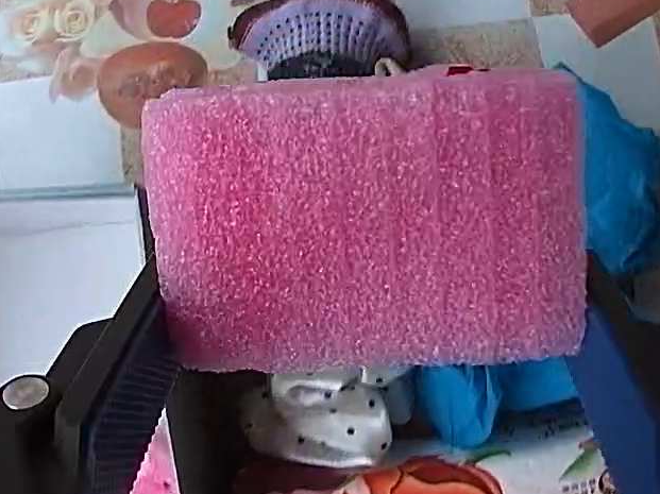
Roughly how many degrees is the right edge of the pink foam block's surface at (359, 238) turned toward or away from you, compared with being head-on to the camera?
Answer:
Toward by 1 degree
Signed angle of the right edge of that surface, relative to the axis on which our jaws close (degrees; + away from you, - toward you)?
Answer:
-1
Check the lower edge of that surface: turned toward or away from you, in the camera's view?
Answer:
Away
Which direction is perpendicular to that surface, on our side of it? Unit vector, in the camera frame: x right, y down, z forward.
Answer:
[-0.07, 0.27, -0.96]
